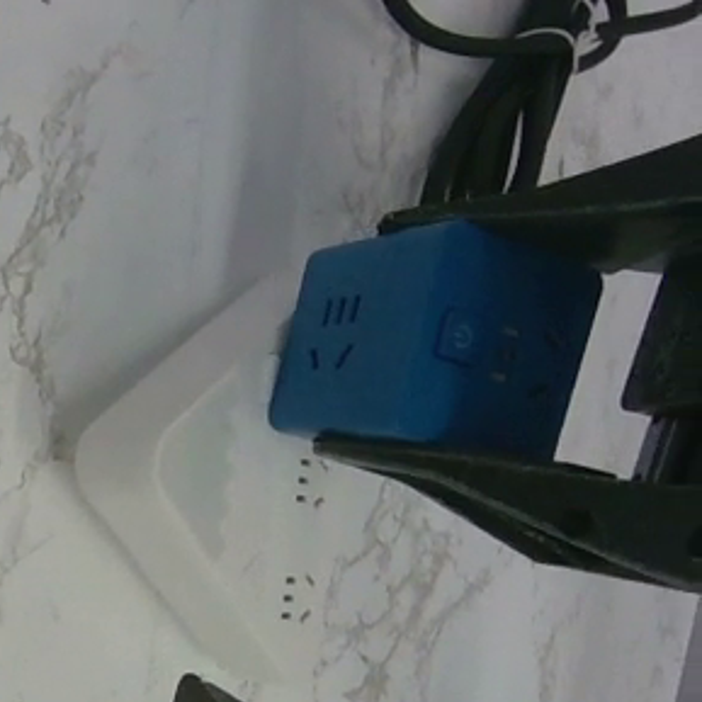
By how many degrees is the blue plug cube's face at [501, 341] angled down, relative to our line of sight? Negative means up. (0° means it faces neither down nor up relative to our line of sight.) -2
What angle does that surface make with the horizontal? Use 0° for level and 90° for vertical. 21°
